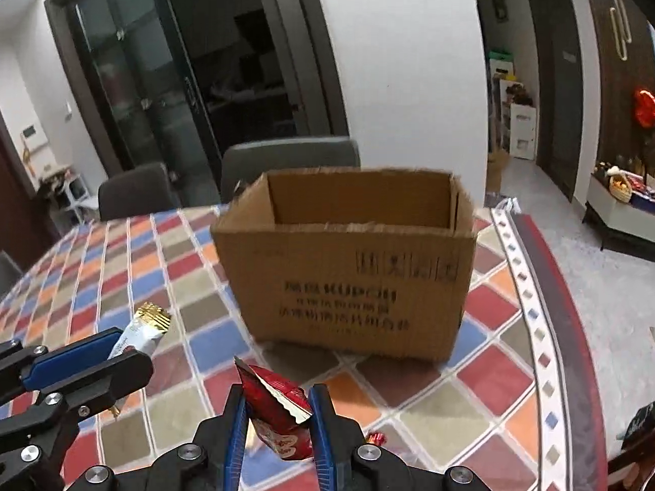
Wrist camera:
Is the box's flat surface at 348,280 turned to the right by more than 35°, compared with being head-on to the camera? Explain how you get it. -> Normal (right, down, forward): [-0.25, 0.54, -0.80]
Result: no
